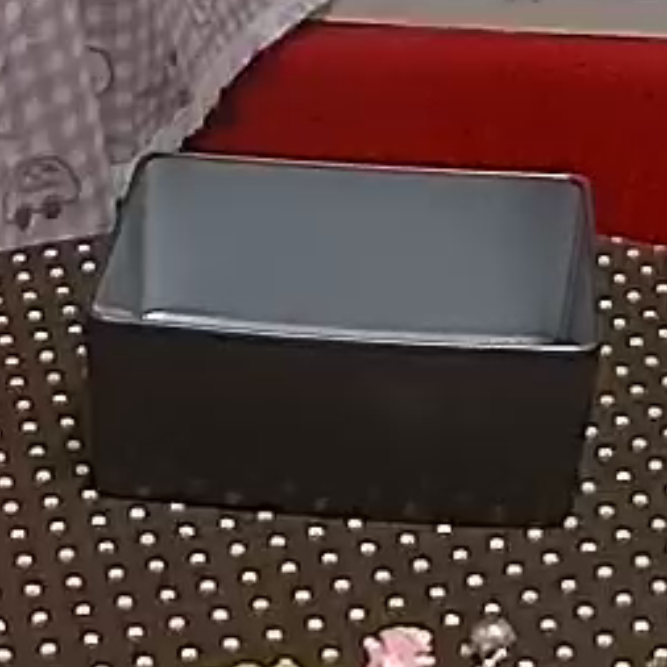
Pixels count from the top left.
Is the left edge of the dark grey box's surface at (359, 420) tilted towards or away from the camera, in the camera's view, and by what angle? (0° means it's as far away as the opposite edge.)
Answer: 5 deg away.
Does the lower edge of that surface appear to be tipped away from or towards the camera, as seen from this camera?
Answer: Away.
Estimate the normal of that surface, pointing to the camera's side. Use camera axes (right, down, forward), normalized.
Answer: [-0.08, 0.60, -0.80]
